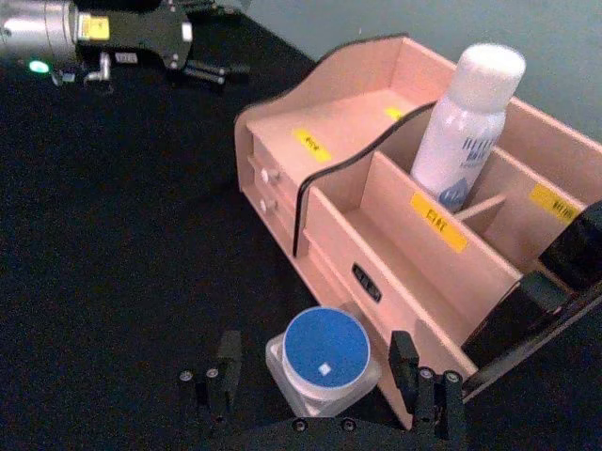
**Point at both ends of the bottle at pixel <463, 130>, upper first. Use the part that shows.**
<501, 45> and <430, 203>

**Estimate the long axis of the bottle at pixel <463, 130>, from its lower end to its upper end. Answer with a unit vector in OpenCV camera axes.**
[0.12, -0.74, -0.67]

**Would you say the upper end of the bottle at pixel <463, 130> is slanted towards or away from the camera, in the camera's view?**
towards

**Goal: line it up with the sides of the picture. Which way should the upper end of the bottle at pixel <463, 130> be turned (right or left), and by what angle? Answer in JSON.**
{"turn": "left", "degrees": 24}

